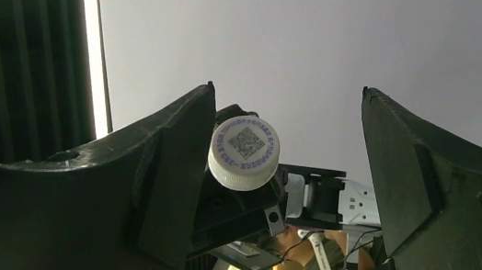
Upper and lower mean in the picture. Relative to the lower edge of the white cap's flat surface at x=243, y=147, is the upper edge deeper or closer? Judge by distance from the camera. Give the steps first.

Normal (right, down, forward): (0.04, -0.51, -0.86)
Result: Deeper.

